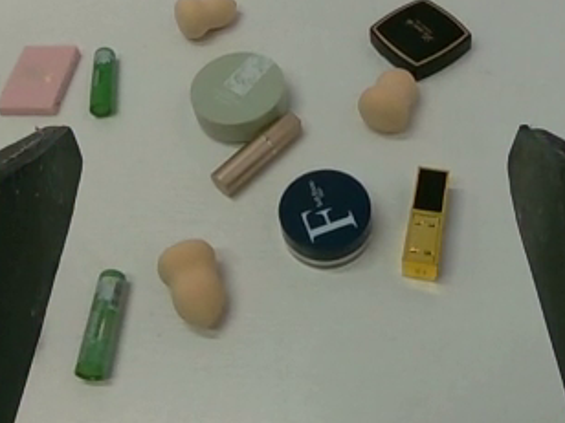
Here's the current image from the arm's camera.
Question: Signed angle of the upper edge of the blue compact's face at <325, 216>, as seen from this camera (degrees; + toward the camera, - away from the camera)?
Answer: -30

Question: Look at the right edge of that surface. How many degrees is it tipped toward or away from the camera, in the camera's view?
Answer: toward by 6°

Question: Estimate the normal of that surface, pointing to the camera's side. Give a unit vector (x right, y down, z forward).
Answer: (-0.14, -0.50, -0.85)

